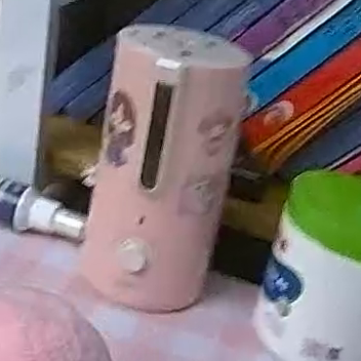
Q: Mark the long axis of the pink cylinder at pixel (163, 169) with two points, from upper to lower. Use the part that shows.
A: (184, 28) and (137, 310)
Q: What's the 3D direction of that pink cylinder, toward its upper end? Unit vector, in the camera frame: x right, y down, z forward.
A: x=0.18, y=-0.91, z=-0.37
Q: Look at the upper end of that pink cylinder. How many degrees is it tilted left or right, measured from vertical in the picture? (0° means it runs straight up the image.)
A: right by 10 degrees
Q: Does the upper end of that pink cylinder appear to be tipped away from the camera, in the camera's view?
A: no
